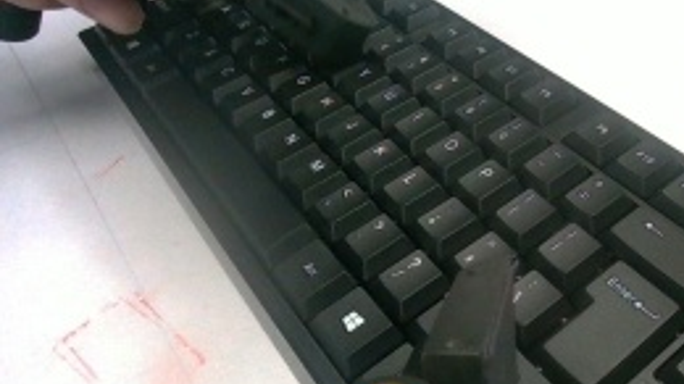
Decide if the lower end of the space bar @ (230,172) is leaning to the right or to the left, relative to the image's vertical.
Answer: To the right.
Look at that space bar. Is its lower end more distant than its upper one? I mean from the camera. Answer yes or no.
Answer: No.
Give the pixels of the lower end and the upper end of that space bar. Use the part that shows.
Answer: (291,252) and (161,81)
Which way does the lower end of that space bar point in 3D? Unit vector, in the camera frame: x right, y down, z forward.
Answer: [0.44, 0.50, -0.75]
